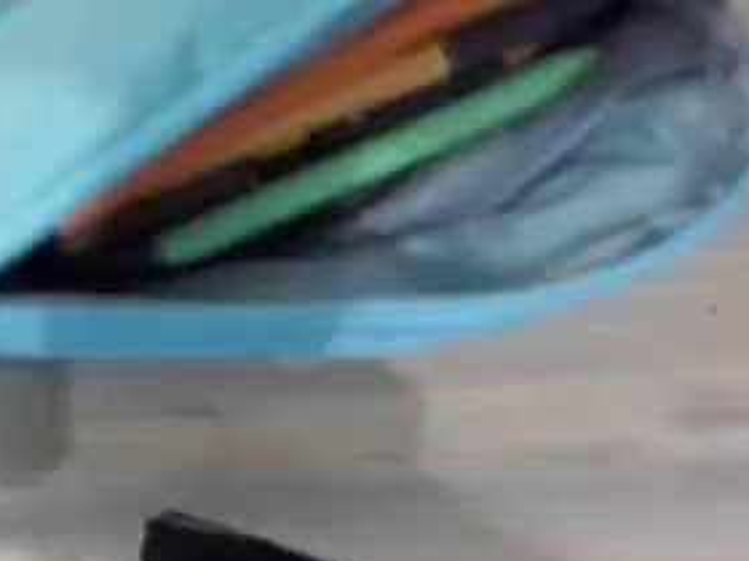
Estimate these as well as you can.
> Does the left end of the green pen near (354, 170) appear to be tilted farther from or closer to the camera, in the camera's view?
Closer.
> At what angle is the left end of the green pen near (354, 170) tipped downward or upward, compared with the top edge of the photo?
24° down.
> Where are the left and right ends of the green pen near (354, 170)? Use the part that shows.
(154, 260) and (599, 60)
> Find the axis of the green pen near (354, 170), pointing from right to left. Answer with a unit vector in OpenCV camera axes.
x=-0.90, y=0.38, z=-0.22
